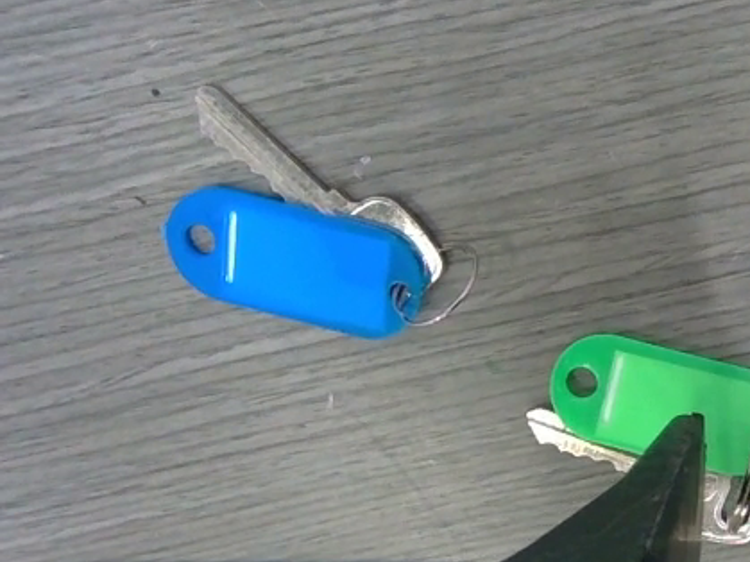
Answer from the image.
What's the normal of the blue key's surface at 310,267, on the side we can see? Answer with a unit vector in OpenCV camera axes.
x=-0.42, y=0.16, z=-0.89
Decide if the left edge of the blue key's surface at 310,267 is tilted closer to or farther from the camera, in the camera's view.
farther
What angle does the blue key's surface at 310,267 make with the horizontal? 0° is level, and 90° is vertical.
2 deg
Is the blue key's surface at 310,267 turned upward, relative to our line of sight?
no
